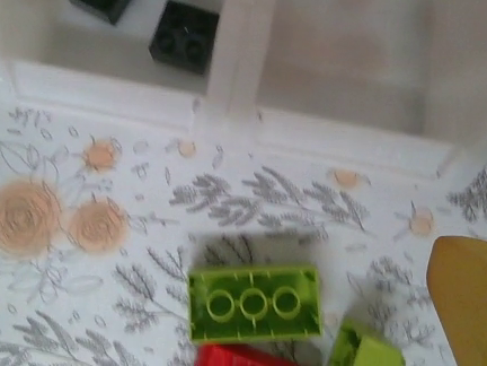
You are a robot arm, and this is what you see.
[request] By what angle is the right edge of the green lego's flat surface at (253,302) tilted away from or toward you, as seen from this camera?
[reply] 5° away from me.
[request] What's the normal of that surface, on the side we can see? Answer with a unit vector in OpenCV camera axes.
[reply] x=0.07, y=-0.07, z=-0.99
